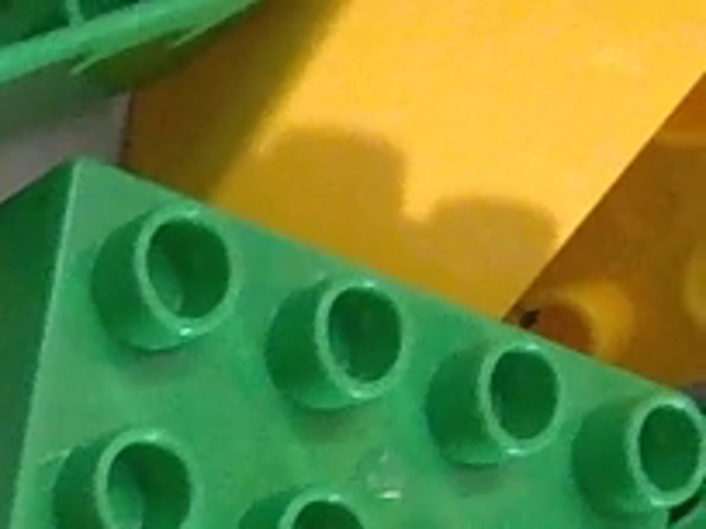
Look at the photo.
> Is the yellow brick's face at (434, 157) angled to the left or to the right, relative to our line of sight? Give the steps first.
Normal (right, down, forward): [0.50, 0.37, -0.78]
Result: to the right
